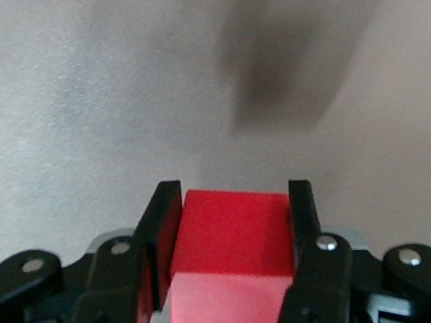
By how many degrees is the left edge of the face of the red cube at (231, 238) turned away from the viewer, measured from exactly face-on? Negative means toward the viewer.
3
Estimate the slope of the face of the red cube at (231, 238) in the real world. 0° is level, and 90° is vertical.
90°.
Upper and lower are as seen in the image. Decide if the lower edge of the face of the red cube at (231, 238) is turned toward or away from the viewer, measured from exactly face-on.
Toward the viewer.
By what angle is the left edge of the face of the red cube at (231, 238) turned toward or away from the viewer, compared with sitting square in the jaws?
1° toward the viewer.
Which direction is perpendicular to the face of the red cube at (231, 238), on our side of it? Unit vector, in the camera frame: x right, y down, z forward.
[-0.05, -0.79, -0.61]
